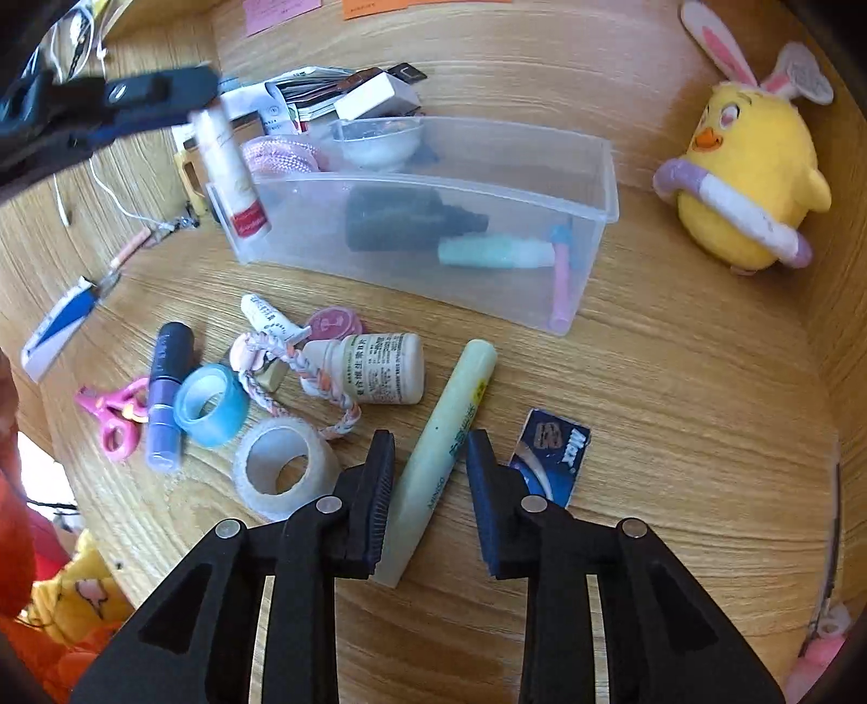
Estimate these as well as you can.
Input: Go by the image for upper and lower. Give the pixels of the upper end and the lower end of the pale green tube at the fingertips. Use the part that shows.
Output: (481, 338) and (379, 584)
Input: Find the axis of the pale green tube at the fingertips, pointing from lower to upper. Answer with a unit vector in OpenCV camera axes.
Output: (0.36, -0.75, 0.55)
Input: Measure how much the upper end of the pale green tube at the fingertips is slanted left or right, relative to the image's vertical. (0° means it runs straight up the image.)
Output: 23 deg right
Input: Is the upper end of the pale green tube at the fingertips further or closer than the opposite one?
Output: Further
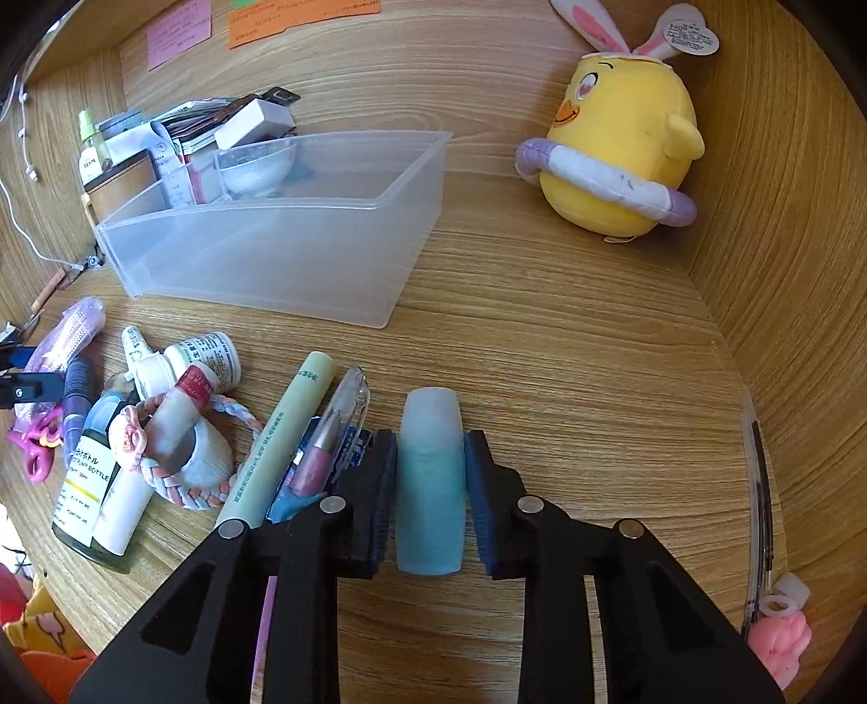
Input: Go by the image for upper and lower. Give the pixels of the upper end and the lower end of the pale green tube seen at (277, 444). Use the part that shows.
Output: (328, 355) and (232, 534)
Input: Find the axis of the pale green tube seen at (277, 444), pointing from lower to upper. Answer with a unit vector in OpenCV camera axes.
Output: (0.24, -0.70, 0.68)
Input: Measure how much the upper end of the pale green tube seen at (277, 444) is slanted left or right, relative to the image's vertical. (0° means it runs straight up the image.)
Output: 28 deg right
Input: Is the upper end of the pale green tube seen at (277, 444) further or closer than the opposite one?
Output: Further
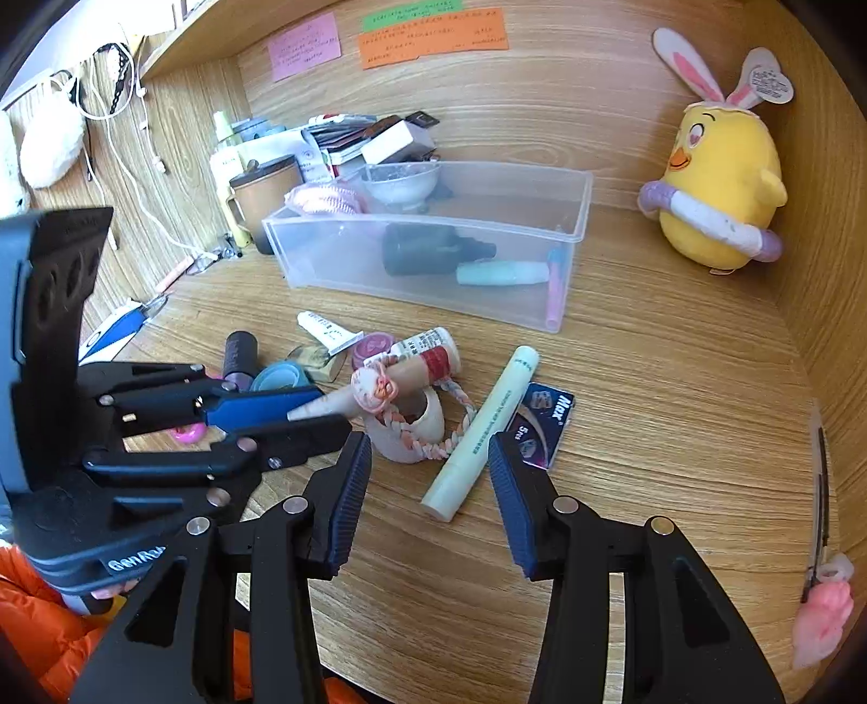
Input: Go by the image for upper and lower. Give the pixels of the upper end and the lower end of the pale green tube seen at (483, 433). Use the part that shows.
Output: (531, 347) and (431, 515)
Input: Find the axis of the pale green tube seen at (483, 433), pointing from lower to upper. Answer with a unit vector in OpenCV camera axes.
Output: (0.52, -0.64, 0.56)
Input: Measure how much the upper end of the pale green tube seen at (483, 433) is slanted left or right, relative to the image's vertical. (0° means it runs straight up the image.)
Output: 31 deg right
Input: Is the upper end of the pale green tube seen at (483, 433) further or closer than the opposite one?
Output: Further
